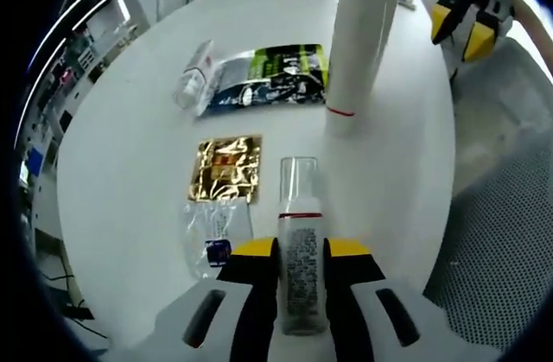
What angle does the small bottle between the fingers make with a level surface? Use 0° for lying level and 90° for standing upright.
3 deg.

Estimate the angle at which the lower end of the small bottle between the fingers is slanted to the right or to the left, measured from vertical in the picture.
2 deg to the right.

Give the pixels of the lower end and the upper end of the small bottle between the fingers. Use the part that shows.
303,335 and 298,157

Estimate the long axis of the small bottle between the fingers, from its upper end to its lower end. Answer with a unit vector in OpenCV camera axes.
(-0.02, 0.93, -0.36)

